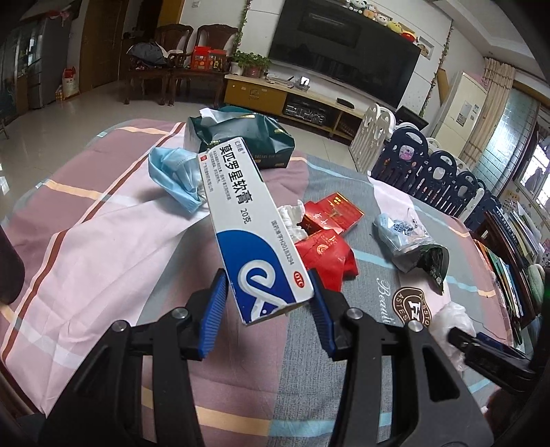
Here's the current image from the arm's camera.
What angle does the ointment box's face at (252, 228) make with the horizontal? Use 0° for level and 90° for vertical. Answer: 29 degrees
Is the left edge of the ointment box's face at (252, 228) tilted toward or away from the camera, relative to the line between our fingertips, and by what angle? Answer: 10 degrees away from the camera
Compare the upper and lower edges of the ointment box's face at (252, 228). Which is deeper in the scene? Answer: the upper edge
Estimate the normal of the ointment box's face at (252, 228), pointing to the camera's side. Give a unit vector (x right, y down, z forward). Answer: x=-0.13, y=-0.45, z=-0.88
